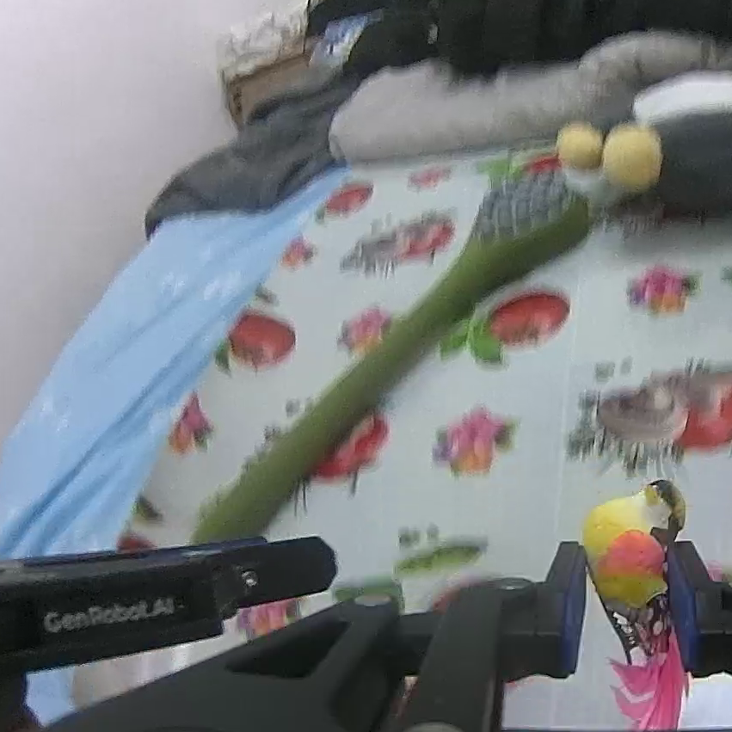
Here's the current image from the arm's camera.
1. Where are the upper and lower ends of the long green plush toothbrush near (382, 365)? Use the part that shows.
(573, 187) and (209, 557)
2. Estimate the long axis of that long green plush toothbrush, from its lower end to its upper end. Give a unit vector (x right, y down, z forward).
(0.68, -0.66, 0.31)
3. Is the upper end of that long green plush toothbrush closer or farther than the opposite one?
farther
